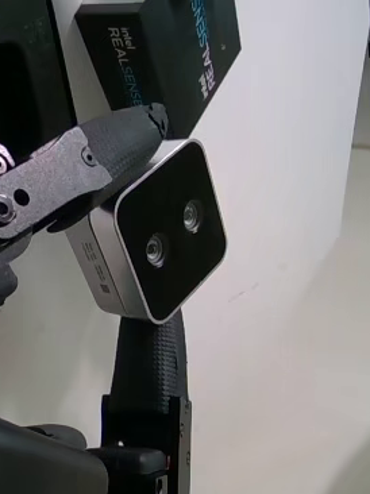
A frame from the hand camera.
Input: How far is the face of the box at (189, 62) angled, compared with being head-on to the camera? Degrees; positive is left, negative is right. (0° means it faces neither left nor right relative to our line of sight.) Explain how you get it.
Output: Normal (right, down, forward): (0.87, 0.25, -0.42)
Result: -62
